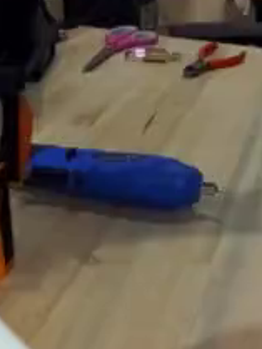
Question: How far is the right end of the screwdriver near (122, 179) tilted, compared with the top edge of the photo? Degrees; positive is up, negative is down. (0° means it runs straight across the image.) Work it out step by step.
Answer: Ends: right (217, 191); left (27, 166)
Result: -8

